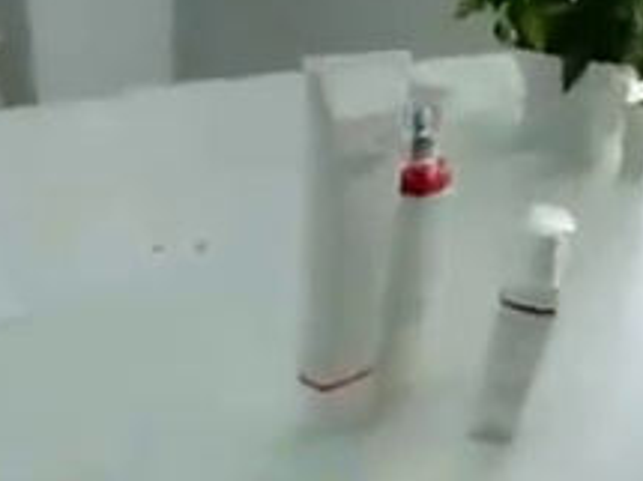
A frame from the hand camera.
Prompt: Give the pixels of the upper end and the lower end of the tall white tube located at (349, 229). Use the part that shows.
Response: (357, 49) and (330, 408)

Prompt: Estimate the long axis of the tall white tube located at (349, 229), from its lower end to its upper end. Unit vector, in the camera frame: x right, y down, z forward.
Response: x=0.05, y=-0.89, z=-0.45

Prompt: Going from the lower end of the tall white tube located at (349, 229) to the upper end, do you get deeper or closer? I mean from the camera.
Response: Closer.

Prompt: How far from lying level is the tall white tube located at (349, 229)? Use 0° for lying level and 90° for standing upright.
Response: 87°.

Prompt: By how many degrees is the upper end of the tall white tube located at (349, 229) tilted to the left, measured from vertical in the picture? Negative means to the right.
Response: -4

